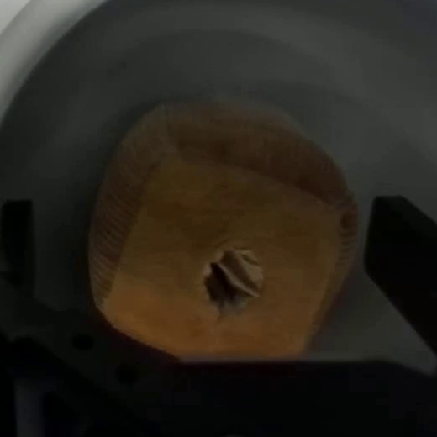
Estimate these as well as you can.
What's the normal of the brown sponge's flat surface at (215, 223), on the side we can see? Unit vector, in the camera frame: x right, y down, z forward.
[0.12, 0.32, -0.94]
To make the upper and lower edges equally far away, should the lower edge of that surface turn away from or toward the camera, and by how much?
turn it toward the camera by 19 degrees
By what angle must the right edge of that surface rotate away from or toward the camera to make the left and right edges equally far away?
turn it toward the camera by 7 degrees
